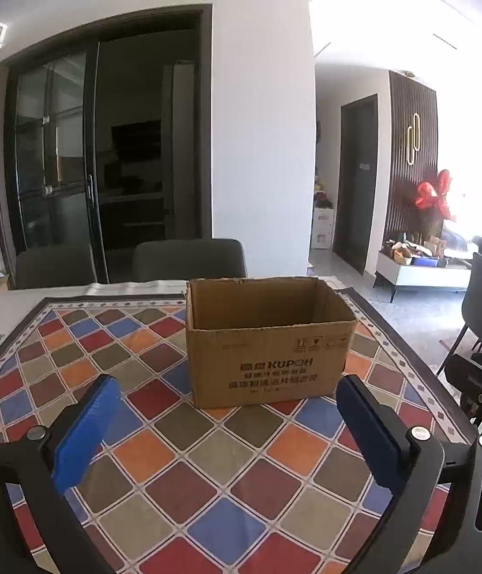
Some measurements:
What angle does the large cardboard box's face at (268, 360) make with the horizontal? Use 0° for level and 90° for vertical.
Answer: 88°.
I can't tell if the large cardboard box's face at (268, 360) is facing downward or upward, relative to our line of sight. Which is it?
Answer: Down.
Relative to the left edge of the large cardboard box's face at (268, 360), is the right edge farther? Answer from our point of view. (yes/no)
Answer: Yes.
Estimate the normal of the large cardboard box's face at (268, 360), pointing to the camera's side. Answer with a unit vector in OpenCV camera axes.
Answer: [0.13, 0.44, -0.89]
